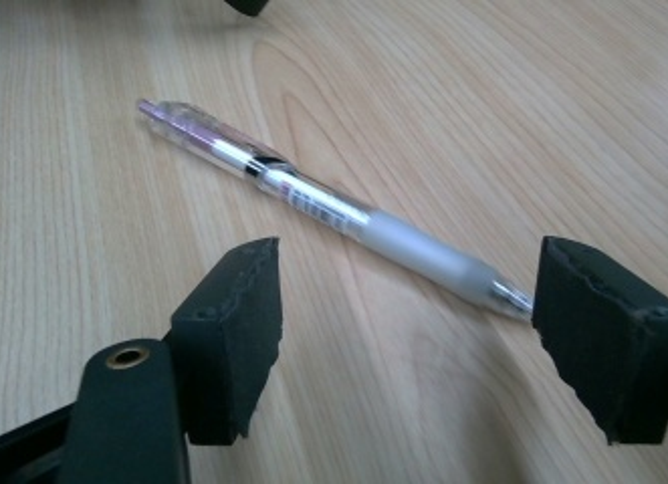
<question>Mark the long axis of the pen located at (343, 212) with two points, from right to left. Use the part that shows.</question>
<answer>(531, 313) and (139, 102)</answer>
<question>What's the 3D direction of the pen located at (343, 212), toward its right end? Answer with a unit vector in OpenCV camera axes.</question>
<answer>x=0.82, y=0.47, z=-0.33</answer>
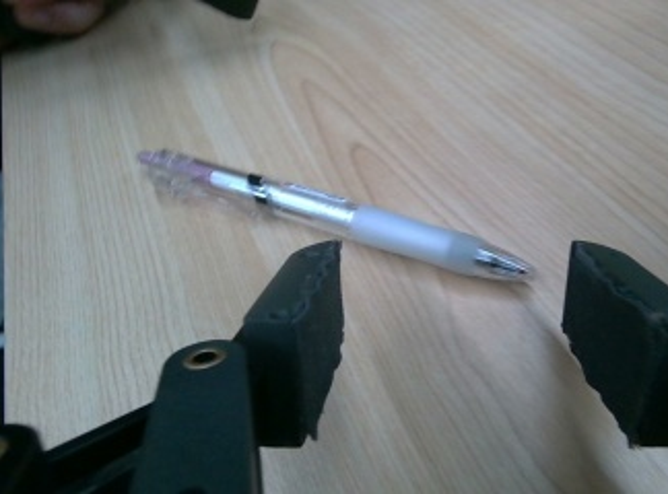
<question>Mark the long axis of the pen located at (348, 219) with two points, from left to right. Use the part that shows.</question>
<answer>(139, 152) and (531, 276)</answer>
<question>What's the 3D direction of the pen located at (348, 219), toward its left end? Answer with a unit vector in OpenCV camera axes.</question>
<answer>x=-0.82, y=-0.29, z=0.50</answer>
